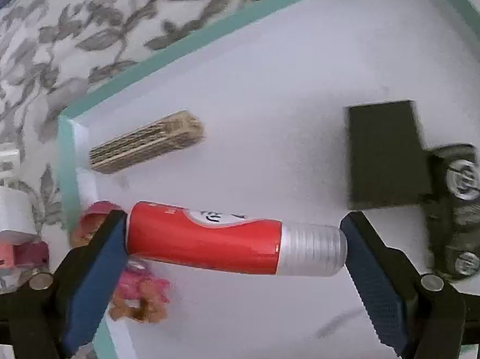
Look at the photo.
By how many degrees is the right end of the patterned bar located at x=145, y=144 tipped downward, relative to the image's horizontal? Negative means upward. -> -21
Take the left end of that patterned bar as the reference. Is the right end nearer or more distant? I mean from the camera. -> Nearer.
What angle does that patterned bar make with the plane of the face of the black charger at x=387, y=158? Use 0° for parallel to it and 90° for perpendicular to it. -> 2 degrees.
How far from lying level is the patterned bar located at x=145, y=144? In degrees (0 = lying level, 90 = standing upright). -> 0 degrees.
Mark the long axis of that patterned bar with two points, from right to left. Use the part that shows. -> x=201, y=123 and x=89, y=166
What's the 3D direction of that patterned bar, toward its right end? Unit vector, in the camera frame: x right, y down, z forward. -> [0.92, -0.30, -0.25]
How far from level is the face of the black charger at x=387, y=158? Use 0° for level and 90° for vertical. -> 4 degrees.
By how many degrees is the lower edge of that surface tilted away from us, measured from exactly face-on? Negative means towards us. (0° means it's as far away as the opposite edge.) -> -18
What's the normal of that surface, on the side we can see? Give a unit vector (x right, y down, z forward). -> [-0.30, -0.25, -0.92]
